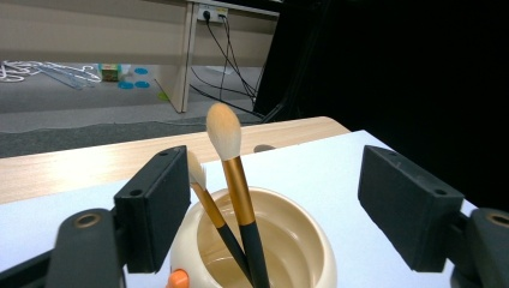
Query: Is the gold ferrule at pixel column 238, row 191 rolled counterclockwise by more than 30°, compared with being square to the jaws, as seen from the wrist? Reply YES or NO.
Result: NO
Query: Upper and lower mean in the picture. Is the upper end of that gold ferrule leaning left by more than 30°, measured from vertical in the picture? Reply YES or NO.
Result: NO
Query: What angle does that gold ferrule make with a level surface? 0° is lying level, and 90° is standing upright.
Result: 49°
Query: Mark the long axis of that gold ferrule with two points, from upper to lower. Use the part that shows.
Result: column 231, row 158 and column 247, row 224
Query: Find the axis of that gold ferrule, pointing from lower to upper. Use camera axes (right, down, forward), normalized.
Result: [-0.23, -0.97, -0.04]
